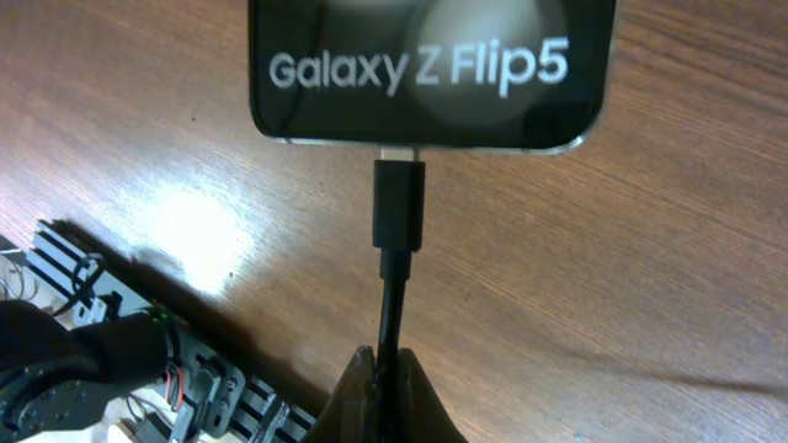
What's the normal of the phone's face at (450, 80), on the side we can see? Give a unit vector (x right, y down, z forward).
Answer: [-0.34, 0.17, -0.92]
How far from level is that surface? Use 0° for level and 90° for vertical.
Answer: 10°
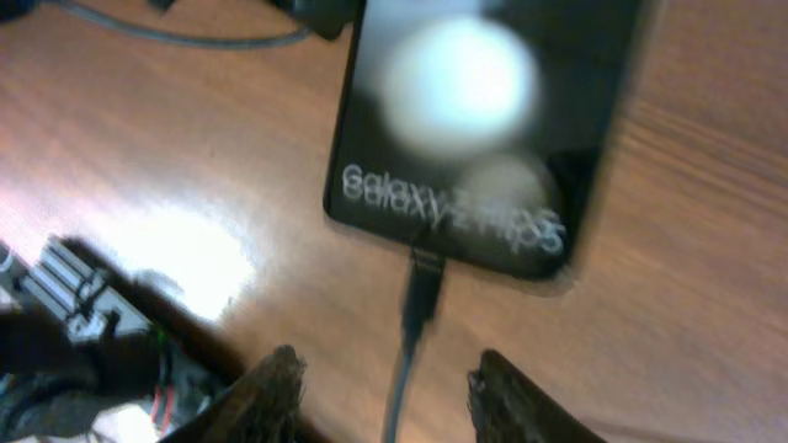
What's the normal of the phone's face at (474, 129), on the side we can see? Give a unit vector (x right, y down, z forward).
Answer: [-0.32, 0.03, -0.95]
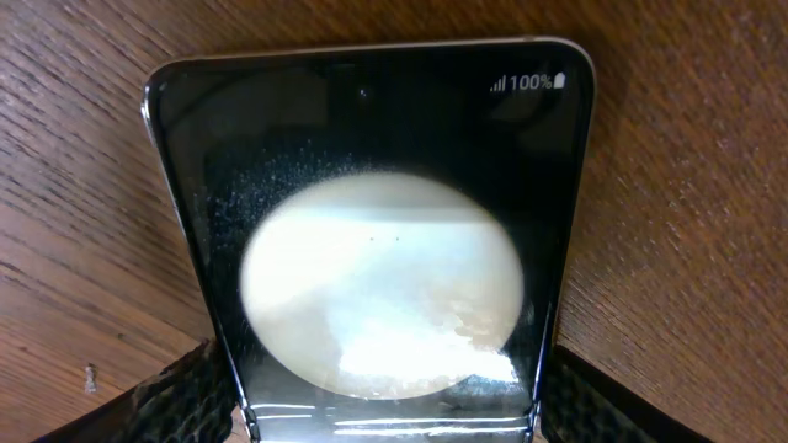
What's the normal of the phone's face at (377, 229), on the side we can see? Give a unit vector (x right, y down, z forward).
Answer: [-0.03, 0.37, -0.93]
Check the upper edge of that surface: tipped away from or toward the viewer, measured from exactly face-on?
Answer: toward the viewer
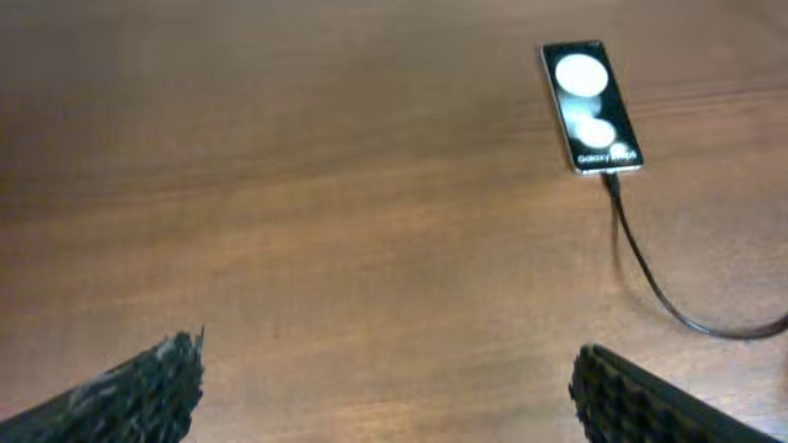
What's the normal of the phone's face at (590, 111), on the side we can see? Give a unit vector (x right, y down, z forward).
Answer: [-0.02, -0.36, -0.93]
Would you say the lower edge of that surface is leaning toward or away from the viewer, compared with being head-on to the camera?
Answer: toward the viewer
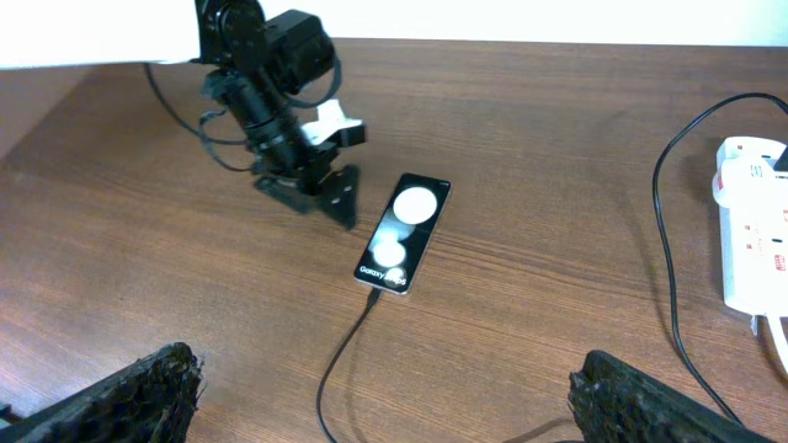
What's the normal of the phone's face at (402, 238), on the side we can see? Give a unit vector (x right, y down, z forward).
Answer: [-0.19, -0.53, -0.82]
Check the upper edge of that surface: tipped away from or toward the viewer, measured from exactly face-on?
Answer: away from the viewer
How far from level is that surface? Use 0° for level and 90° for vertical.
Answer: 1°
